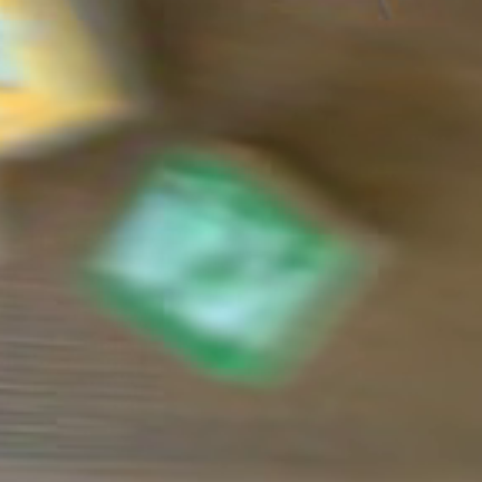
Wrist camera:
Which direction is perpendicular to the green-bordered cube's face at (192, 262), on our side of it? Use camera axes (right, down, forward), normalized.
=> [-0.28, 0.15, -0.95]
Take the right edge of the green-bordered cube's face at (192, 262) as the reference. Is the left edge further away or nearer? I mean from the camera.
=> Further away
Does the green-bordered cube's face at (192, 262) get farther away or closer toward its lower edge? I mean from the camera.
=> Farther away
